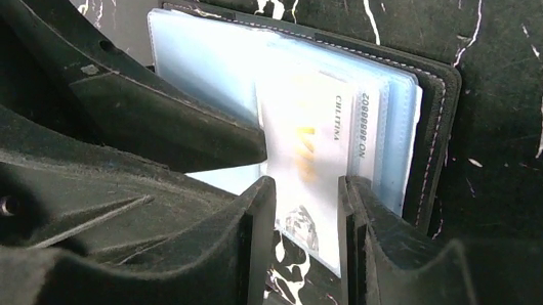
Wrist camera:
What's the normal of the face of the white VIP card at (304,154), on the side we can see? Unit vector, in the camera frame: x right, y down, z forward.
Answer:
[-0.75, 0.35, -0.56]
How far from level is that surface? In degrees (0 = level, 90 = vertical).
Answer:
3°.
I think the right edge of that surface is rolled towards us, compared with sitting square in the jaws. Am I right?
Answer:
Yes.
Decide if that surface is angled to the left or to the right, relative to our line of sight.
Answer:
Left.
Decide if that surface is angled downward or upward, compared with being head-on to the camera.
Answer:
Down.
